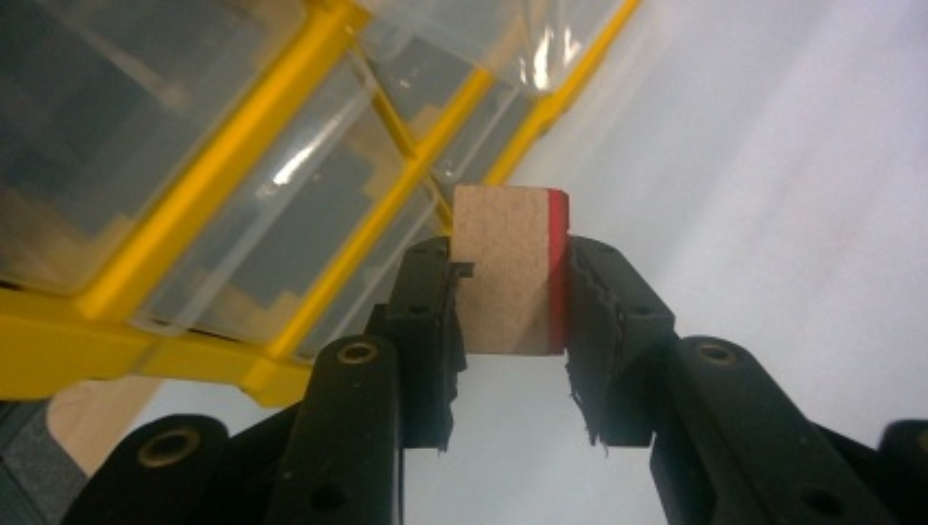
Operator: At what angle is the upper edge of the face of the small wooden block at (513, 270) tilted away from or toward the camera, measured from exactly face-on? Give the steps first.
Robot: Normal (right, down, forward): (0.02, 0.04, -1.00)
Result: Toward the camera by 3°
